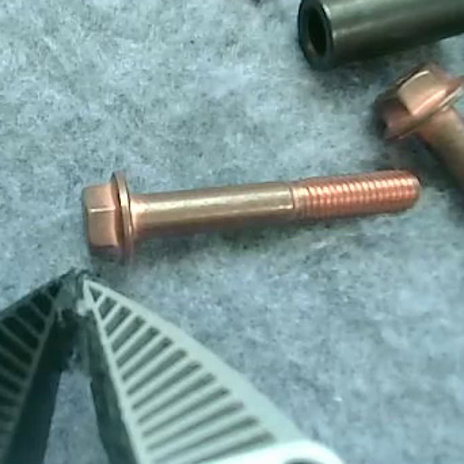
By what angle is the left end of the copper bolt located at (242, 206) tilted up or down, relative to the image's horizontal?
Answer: 5° down
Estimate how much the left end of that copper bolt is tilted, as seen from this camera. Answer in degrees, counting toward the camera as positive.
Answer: 20
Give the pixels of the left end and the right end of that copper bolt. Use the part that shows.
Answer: (84, 220) and (420, 190)
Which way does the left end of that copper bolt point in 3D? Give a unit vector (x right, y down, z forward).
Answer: x=-0.95, y=0.10, z=-0.30
